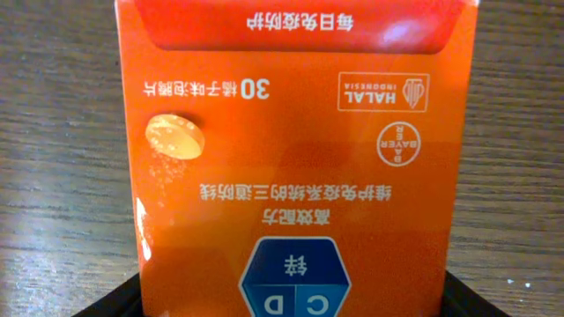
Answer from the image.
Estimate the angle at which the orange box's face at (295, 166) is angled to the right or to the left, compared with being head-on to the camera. 5° right.
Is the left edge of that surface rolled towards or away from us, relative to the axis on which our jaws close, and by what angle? 2° towards.
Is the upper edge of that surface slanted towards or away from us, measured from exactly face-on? Towards.
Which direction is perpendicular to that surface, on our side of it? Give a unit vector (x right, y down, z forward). x=0.04, y=0.16, z=-0.99
